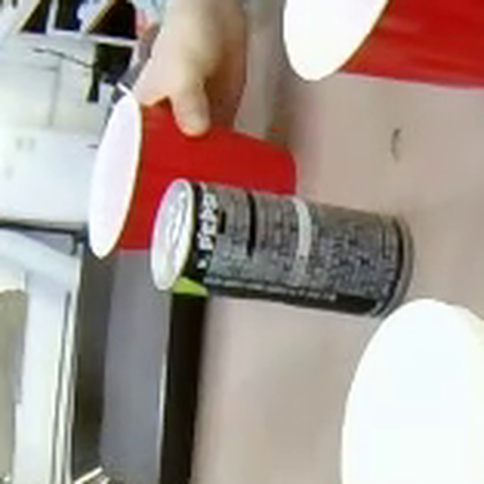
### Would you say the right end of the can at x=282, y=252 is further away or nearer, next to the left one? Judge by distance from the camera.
Further away.

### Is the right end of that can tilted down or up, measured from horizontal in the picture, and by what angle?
9 deg down.

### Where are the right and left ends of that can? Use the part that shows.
x=410, y=273 and x=154, y=233

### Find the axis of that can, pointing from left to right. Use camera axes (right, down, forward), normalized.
[0.92, 0.15, 0.37]

